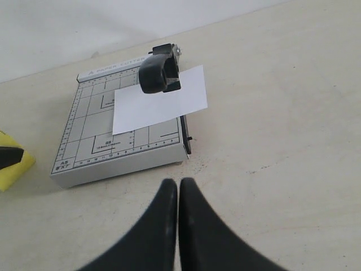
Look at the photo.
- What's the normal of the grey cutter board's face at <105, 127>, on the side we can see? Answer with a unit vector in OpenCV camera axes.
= (-0.26, -0.65, -0.71)
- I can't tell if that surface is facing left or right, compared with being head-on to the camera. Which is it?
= left
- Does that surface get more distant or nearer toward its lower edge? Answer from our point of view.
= nearer
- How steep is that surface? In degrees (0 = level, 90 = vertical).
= 0°
